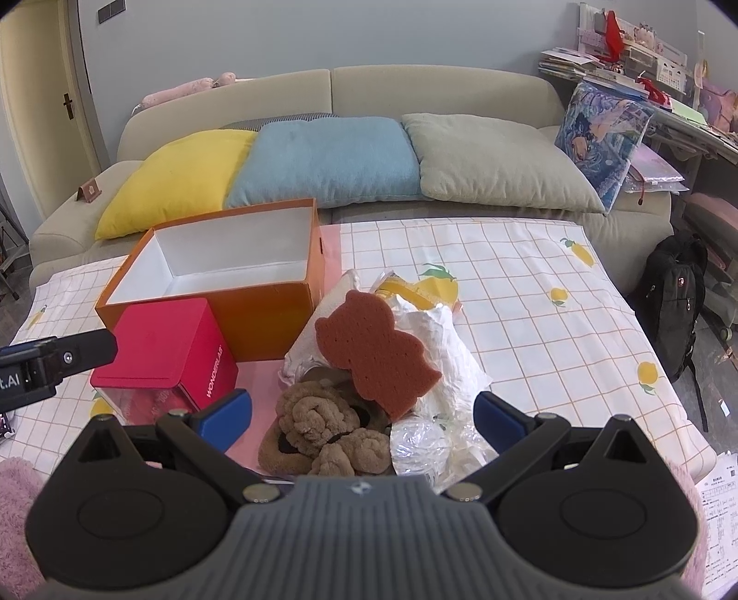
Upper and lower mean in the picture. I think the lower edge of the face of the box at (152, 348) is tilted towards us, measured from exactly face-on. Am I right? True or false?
true
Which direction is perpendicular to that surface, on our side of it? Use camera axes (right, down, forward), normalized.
x=-0.03, y=-0.74, z=-0.68
